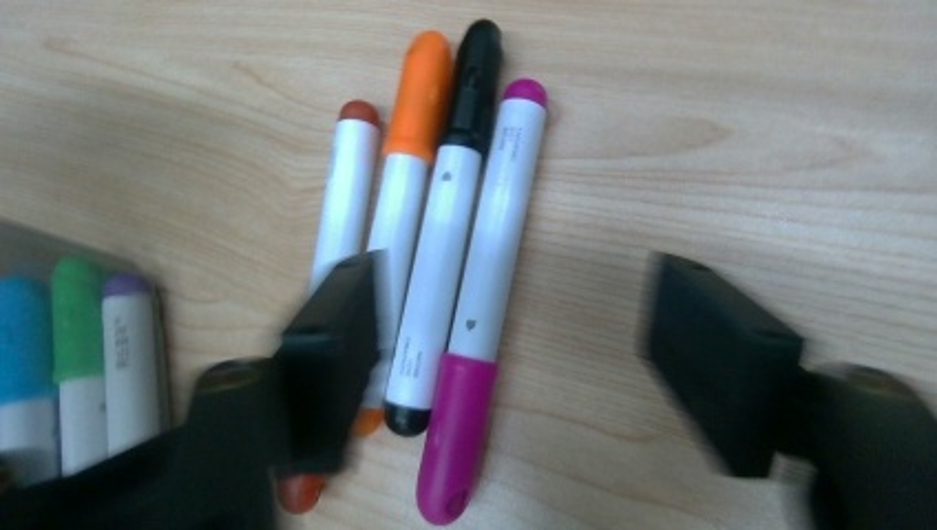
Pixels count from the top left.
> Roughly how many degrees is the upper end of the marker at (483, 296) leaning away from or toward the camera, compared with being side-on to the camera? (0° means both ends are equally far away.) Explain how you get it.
Ends: upper (528, 80); lower (436, 523)
Axis, lower to upper (right, down, forward): (0.21, -0.97, 0.14)
Result: away from the camera by 6°
